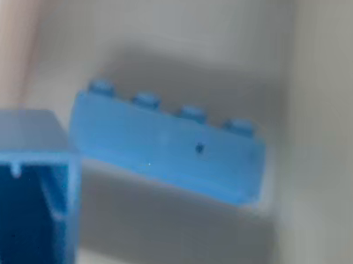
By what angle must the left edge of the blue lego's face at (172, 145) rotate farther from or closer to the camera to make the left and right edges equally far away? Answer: turn it 6 deg farther from the camera
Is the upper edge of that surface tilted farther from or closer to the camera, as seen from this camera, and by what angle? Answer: 4 deg farther
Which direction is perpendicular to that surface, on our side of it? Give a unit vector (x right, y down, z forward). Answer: (0.11, -0.10, -0.99)
